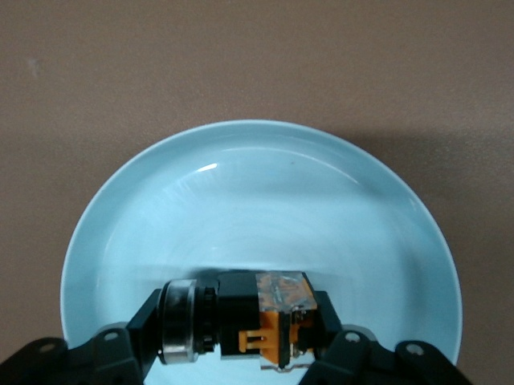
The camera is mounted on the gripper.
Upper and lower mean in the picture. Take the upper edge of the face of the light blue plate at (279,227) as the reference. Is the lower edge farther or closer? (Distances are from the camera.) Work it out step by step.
Normal (right, down, forward): x=-0.08, y=0.16, z=-0.98
Result: Farther
